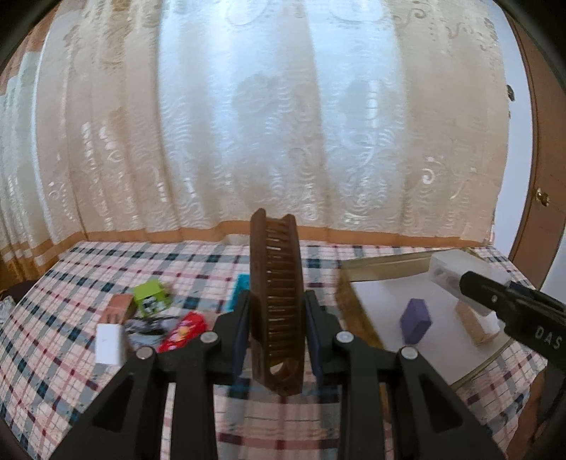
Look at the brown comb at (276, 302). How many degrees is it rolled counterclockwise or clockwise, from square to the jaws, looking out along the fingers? CCW by 3 degrees
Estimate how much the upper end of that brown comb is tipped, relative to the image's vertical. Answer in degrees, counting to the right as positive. -2
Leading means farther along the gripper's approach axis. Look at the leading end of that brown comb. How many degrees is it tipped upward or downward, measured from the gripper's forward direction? up by 58 degrees
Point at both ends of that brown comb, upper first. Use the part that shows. (273, 207) and (280, 396)
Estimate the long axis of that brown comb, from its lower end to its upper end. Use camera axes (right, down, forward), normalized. [-0.04, -0.94, 0.34]
